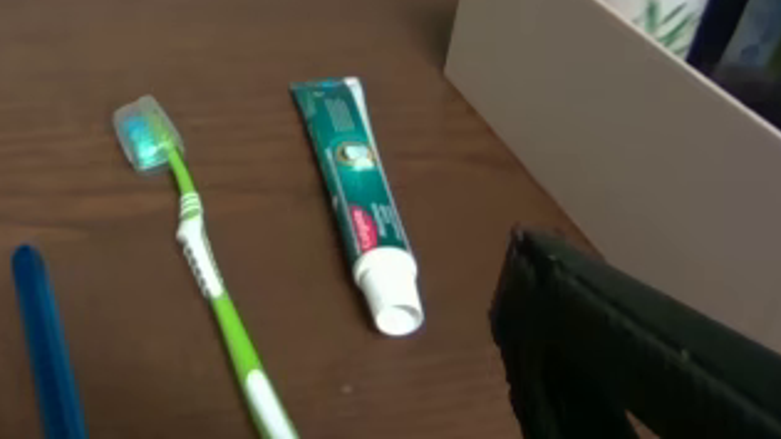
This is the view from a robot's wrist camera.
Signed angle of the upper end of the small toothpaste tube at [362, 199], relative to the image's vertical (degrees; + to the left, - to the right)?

17

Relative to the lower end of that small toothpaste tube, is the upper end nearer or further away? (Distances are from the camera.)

Further away.

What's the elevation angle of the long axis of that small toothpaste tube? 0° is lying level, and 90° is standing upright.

0°.

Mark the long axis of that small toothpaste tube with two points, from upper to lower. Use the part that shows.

[324, 76] and [404, 334]

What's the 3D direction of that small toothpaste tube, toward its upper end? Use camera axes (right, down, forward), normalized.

(-0.21, -0.72, 0.66)

